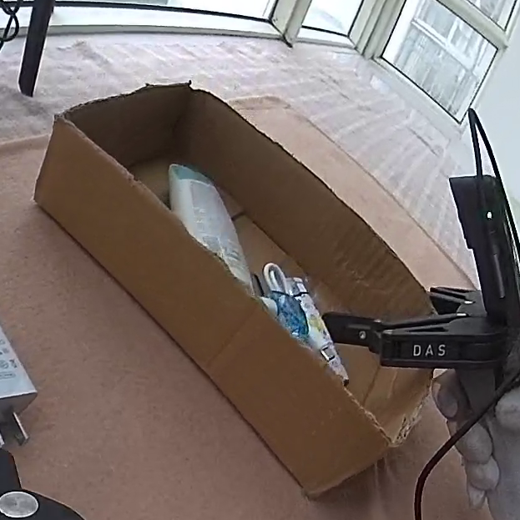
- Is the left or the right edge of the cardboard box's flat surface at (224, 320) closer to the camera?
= The right edge
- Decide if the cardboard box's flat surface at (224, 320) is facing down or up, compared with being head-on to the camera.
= Down
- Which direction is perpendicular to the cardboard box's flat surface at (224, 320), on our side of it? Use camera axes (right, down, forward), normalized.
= x=-0.44, y=0.38, z=-0.81
